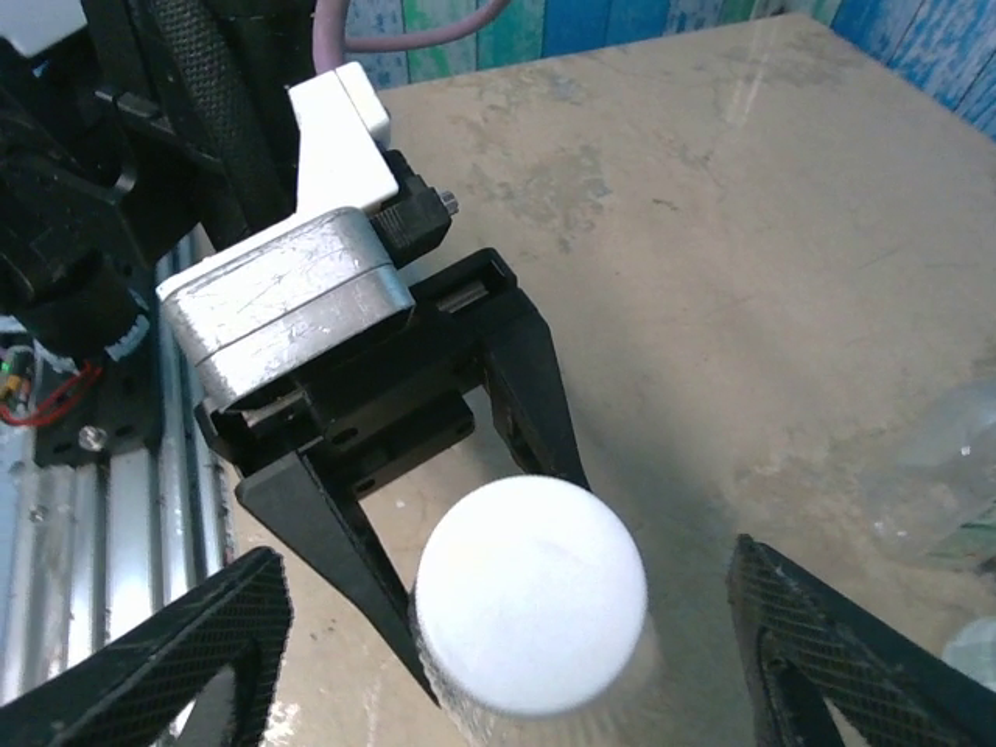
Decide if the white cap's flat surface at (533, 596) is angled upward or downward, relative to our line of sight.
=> up
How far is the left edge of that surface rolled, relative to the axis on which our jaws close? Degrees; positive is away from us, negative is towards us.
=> 0
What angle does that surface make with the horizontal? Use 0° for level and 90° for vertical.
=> 8°
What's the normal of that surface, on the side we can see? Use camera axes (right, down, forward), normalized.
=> (-0.03, -0.47, -0.88)
